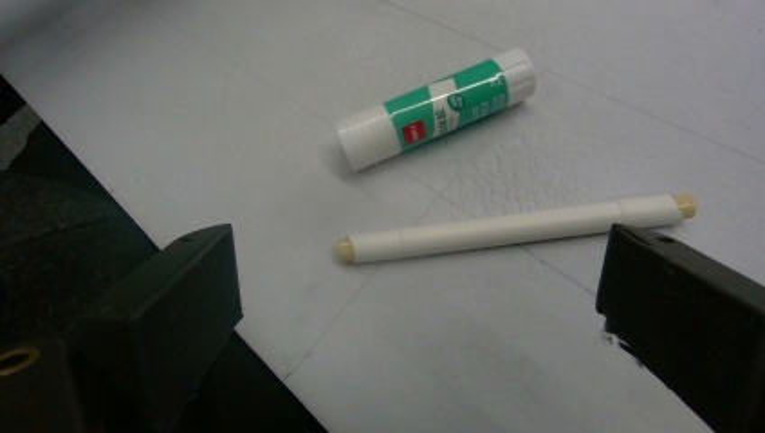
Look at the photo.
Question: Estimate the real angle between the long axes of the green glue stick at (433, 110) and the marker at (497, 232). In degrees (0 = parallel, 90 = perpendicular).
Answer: 16 deg.

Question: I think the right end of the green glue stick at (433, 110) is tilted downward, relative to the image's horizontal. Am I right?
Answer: Nope.

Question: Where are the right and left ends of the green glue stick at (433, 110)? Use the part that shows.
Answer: (532, 70) and (343, 146)

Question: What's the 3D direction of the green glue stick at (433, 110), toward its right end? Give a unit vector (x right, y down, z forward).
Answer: (0.93, -0.38, 0.00)

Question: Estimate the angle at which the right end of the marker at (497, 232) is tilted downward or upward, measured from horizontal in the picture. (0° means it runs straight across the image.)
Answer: 7 deg upward.

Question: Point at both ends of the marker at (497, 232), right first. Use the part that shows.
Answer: (696, 205) and (338, 252)

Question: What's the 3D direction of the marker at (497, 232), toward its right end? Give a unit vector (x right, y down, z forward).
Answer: (0.98, -0.14, -0.13)

